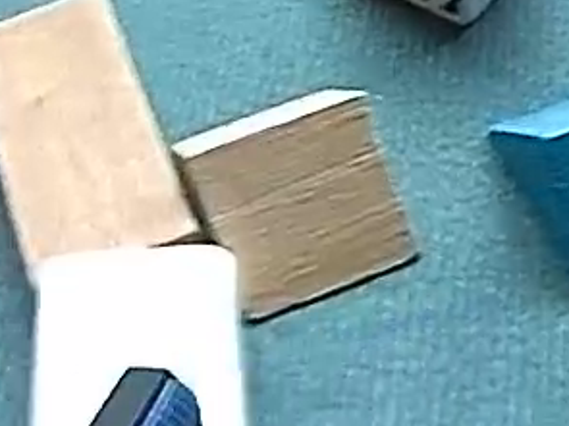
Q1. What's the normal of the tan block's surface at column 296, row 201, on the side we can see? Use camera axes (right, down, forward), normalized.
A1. (0.16, 0.07, -0.98)

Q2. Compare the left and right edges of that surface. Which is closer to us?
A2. Left

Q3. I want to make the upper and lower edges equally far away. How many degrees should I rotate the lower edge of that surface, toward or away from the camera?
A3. Turn it 4 degrees toward the camera

